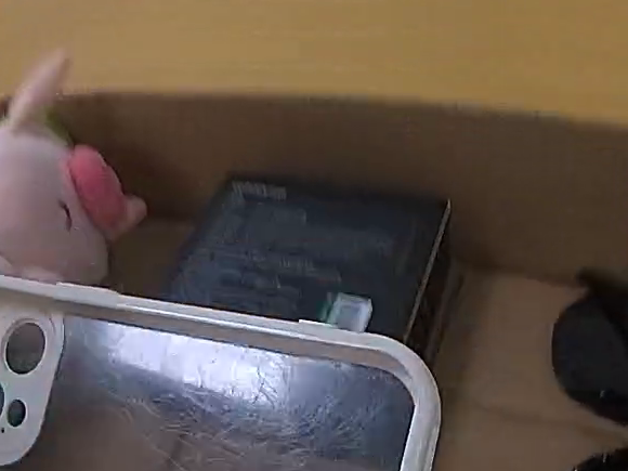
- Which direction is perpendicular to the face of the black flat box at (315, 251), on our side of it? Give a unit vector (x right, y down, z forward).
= x=-0.16, y=-0.68, z=-0.71
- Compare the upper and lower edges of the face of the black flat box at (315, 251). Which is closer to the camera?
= Lower
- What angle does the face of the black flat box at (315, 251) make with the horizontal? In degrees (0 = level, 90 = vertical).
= 3 degrees
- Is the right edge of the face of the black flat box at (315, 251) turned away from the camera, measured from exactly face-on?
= No
